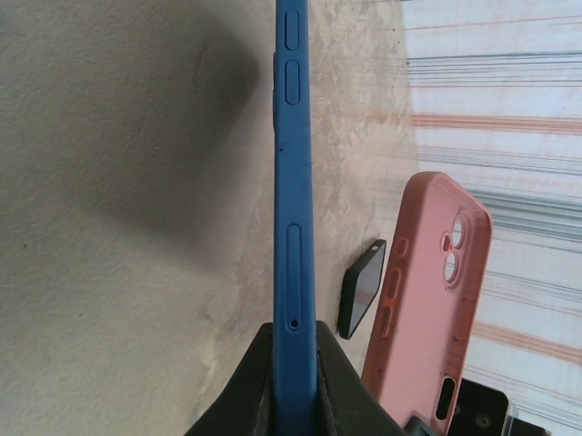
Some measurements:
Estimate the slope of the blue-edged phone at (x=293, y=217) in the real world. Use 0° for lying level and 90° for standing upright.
16 degrees
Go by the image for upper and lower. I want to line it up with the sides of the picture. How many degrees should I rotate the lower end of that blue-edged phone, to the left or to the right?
0 degrees
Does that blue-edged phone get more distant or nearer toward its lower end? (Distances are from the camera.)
Nearer
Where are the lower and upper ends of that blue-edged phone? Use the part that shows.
(x=294, y=435) and (x=291, y=0)
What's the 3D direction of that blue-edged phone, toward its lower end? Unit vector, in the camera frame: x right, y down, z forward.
(0.01, 0.97, -0.23)
